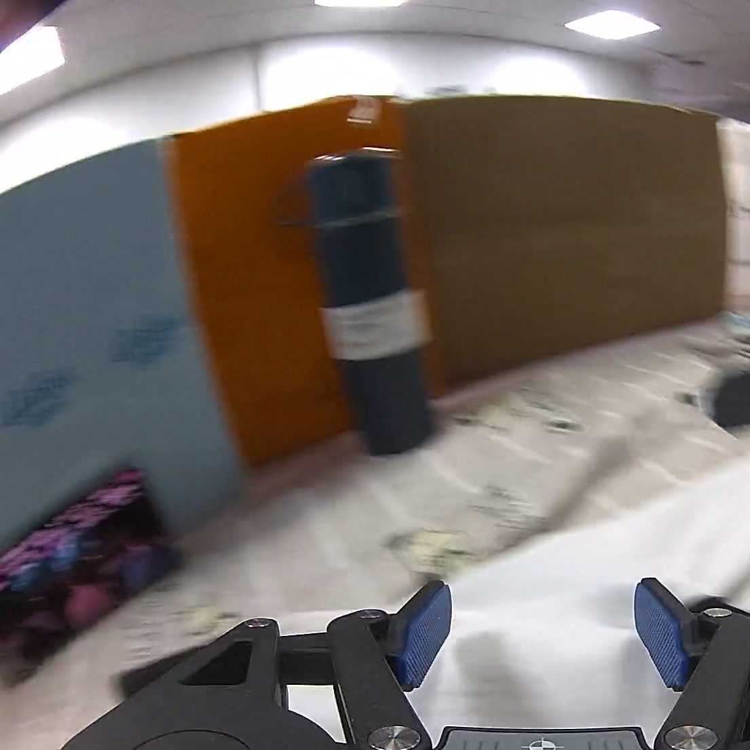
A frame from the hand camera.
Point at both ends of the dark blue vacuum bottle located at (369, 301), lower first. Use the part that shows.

(402, 452) and (346, 151)

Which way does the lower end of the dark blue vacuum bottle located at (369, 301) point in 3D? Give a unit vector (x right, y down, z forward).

[0.22, 0.93, 0.29]

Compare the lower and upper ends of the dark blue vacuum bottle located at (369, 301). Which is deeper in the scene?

Lower.

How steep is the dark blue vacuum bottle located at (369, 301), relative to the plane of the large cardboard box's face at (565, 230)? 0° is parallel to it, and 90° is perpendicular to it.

0°.

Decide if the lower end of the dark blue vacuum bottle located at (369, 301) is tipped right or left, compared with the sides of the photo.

Right.

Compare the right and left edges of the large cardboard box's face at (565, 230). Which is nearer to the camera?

Left.

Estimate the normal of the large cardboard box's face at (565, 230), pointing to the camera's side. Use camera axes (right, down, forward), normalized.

[0.22, 0.24, -0.95]

